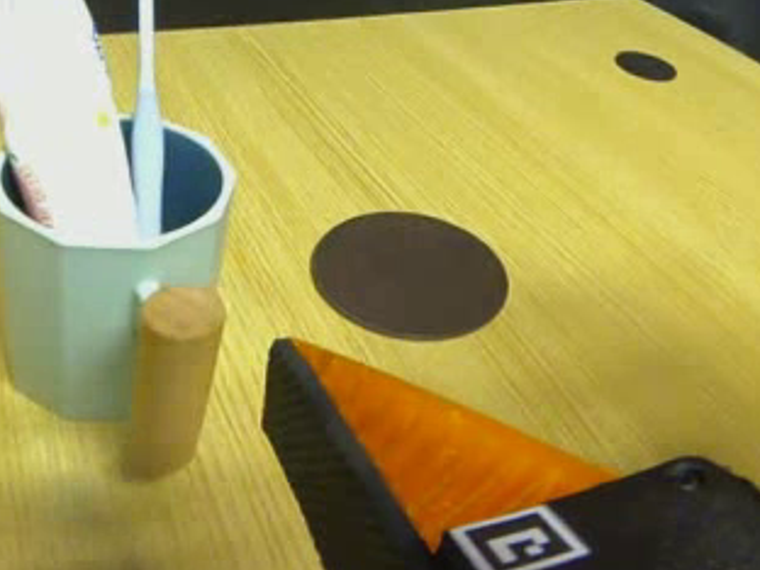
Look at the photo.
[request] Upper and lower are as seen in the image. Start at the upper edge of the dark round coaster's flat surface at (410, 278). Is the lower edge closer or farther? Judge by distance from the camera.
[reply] Closer.
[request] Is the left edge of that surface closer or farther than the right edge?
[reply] Closer.
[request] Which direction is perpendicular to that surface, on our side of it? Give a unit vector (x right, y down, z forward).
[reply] [0.24, -0.68, -0.69]
